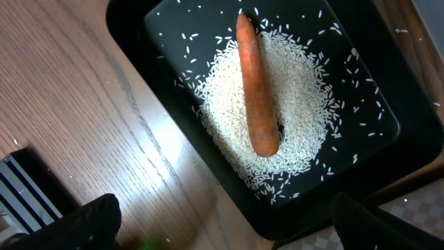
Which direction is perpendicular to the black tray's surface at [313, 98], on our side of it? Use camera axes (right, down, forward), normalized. (-0.09, 0.20, -0.98)
